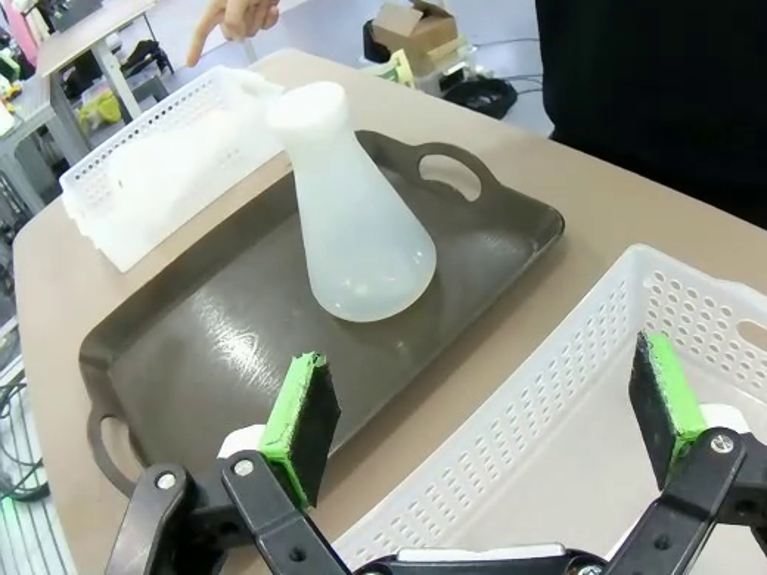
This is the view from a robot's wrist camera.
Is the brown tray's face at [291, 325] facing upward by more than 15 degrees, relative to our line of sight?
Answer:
Yes.
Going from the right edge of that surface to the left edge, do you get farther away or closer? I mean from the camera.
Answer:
Farther away.
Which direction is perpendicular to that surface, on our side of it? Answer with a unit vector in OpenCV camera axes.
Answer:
[-0.28, -0.63, -0.72]
